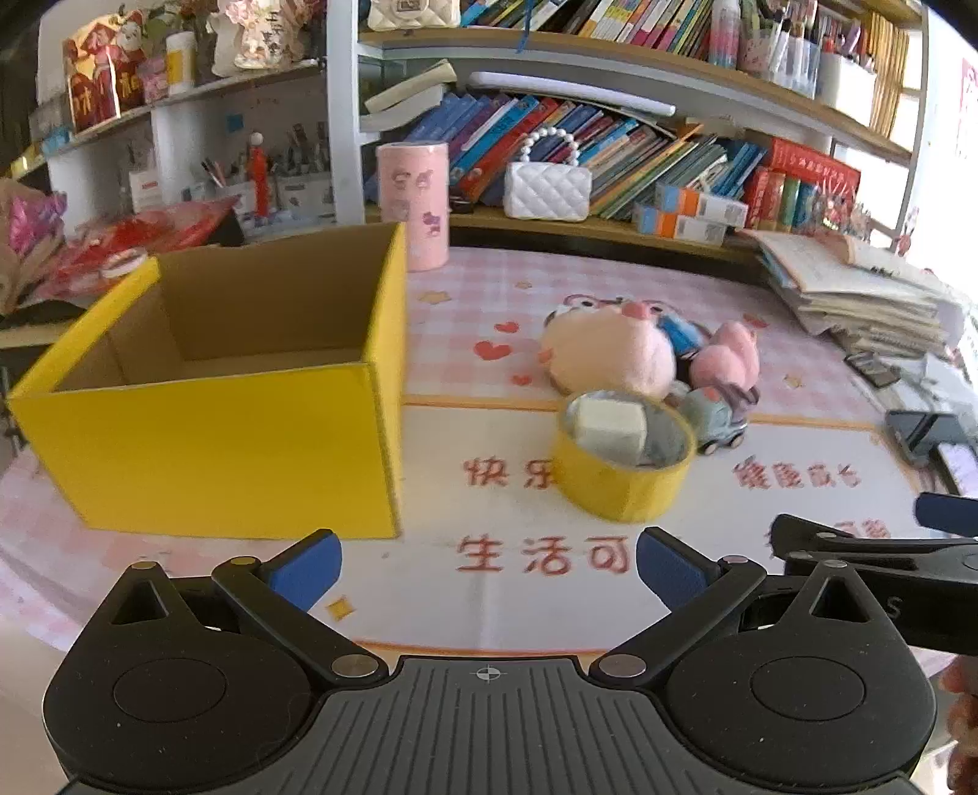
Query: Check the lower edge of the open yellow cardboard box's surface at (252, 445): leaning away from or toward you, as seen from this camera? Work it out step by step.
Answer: Normal (right, down, forward): (0.11, 0.61, -0.78)
Result: Away from me.
